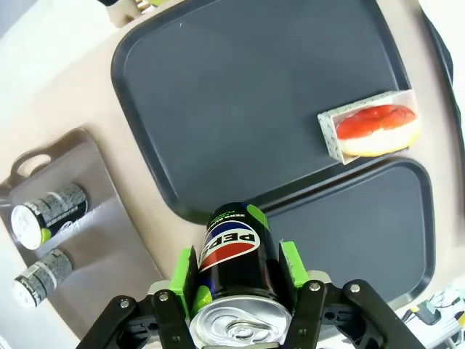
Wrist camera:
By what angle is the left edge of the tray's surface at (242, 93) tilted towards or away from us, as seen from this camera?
away by 2°
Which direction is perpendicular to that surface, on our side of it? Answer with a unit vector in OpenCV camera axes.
(-0.07, 0.25, -0.96)
